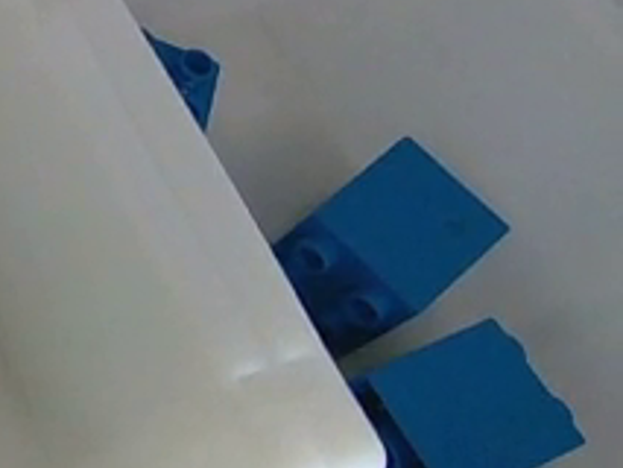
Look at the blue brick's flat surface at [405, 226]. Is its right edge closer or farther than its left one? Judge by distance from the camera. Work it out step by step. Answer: Normal (right, down, forward): [0.49, -0.43, -0.76]
Result: Farther.
